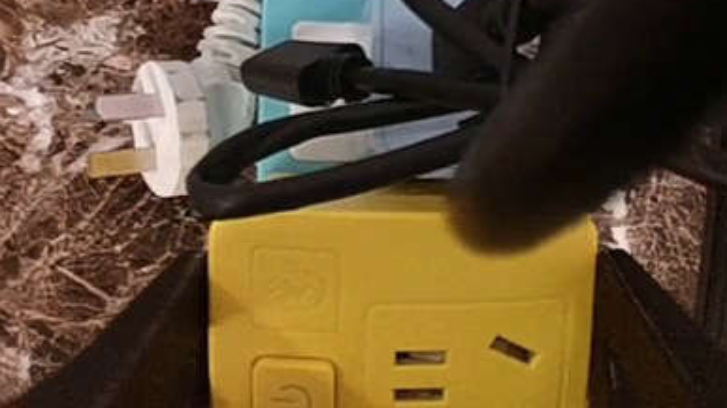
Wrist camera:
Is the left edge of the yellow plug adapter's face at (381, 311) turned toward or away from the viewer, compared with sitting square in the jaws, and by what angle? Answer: 4° toward
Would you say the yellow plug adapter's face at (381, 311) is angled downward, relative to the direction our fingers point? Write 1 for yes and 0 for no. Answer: 0
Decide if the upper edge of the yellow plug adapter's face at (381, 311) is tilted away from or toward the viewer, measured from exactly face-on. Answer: Toward
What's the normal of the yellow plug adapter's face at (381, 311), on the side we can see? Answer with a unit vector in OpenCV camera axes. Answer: x=0.00, y=0.14, z=-0.99
